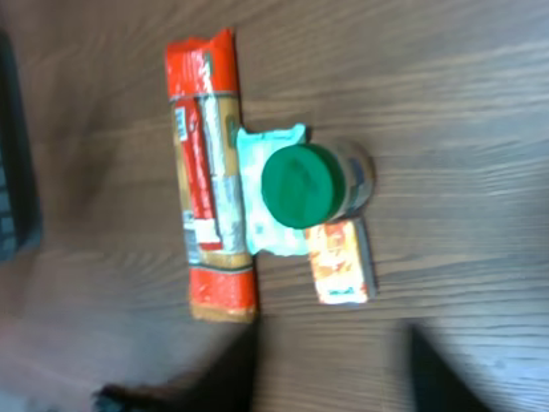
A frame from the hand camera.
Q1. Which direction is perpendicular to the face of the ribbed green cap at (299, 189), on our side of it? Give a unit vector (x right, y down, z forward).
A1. x=-0.58, y=0.20, z=-0.79

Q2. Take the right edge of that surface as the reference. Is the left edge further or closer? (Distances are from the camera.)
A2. Further.

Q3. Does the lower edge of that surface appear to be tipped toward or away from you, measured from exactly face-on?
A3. Away.

